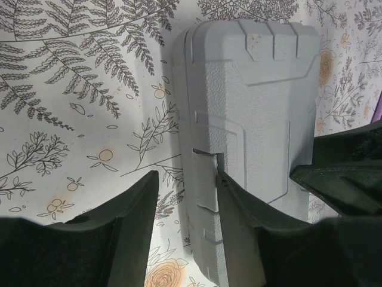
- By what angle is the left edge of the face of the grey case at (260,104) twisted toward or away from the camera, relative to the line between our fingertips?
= Toward by 32 degrees
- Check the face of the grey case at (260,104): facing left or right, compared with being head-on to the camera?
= Right
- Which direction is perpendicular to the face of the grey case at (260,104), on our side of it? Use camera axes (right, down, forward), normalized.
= x=0.53, y=0.21, z=-0.82
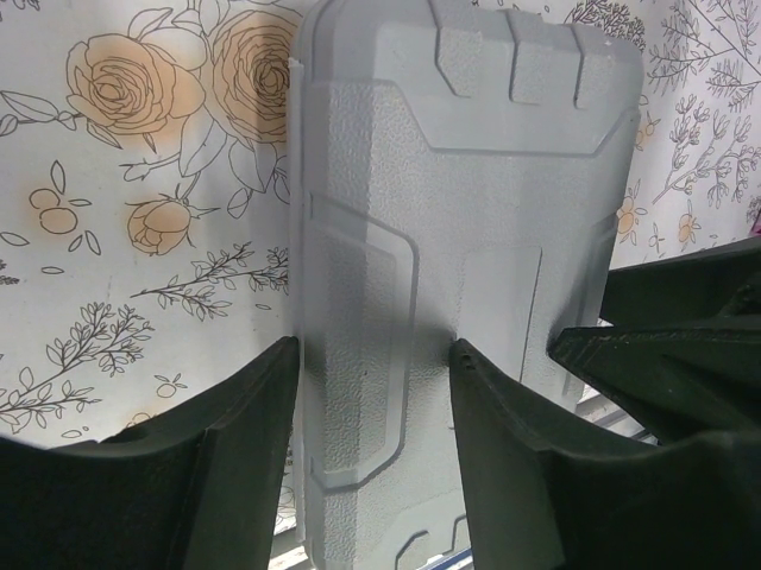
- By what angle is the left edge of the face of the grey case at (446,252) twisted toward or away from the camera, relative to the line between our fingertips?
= Toward by 26 degrees
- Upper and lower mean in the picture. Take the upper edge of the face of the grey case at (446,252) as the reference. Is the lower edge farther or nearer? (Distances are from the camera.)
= Farther
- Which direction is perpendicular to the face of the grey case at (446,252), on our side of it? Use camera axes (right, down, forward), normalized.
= x=0.45, y=0.30, z=-0.84
